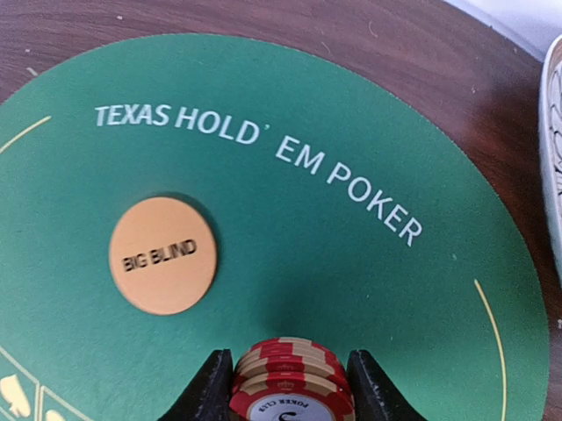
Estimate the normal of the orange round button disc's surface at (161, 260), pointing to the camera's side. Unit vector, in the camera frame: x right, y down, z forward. (0.00, -0.10, -0.99)
